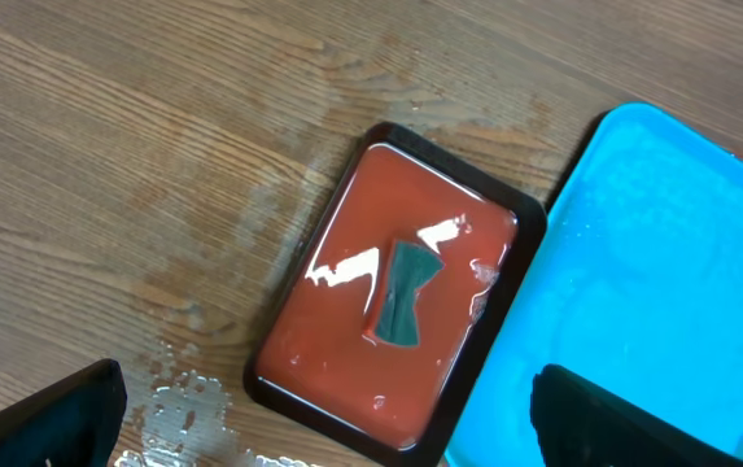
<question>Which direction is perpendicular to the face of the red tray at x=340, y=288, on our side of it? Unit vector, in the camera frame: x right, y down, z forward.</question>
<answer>x=0.17, y=-0.08, z=-0.98</answer>
